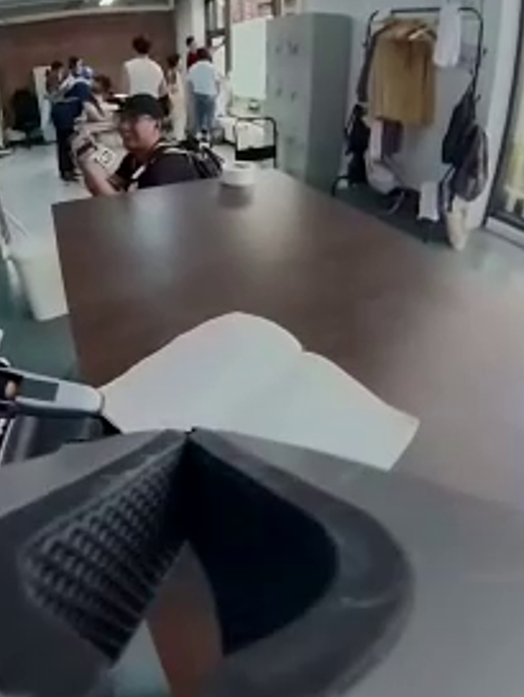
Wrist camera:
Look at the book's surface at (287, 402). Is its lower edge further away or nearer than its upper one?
nearer
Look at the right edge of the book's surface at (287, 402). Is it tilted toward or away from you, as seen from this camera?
away from me
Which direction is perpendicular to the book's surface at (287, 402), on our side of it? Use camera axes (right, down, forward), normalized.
(0.11, -0.71, -0.70)
